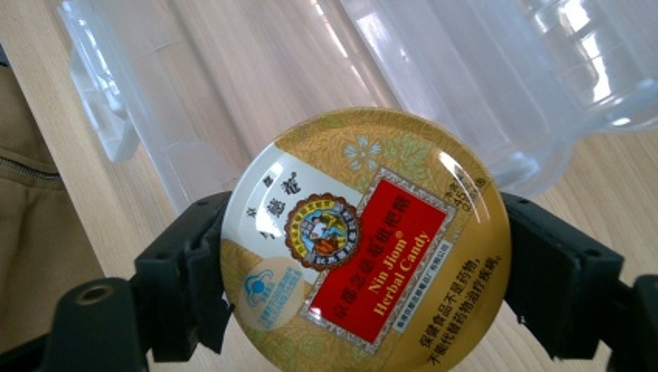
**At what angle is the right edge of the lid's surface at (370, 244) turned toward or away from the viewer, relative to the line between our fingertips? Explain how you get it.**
Normal (right, down, forward): (-0.01, 0.05, -1.00)
Line between the fingertips: (1.00, 0.01, 0.01)
Result: Toward the viewer by 1 degree

